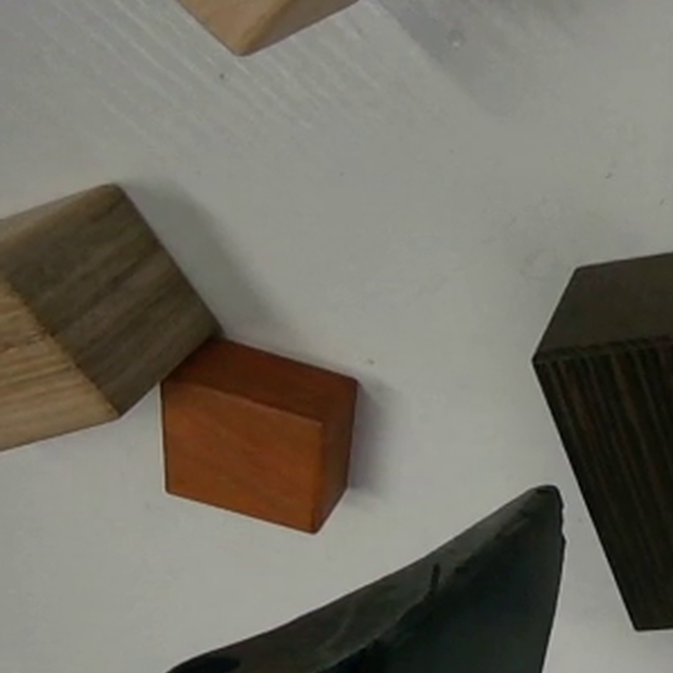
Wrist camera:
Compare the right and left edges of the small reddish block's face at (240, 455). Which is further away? Left.
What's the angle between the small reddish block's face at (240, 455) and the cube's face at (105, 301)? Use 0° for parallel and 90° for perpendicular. 87°.
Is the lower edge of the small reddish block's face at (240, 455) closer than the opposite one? No.
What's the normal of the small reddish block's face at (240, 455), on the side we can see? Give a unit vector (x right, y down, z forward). [-0.39, 0.50, -0.77]
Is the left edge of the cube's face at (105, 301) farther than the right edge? No.
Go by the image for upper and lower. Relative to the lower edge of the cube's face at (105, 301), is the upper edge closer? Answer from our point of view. No.
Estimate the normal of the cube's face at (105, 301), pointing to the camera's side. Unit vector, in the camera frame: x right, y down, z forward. [0.77, -0.23, -0.60]
